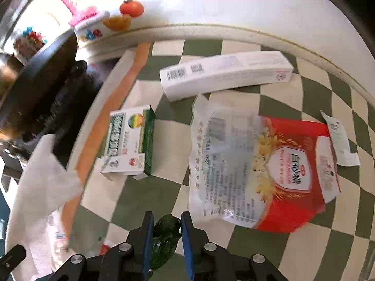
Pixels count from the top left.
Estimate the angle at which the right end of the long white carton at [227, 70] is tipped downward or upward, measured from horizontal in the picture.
upward by 9°
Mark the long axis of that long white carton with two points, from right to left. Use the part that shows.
[292, 65] and [162, 87]
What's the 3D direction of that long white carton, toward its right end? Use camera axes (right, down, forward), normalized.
x=0.96, y=-0.27, z=-0.07
